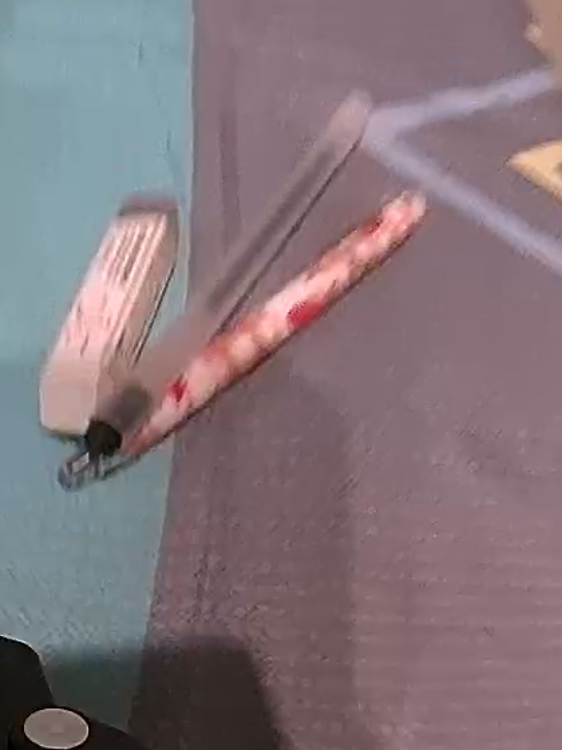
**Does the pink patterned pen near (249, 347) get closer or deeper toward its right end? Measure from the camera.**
Deeper.

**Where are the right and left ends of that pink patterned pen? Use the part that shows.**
(420, 193) and (67, 492)

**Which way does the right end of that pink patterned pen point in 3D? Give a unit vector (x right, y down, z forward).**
x=0.64, y=-0.54, z=0.55

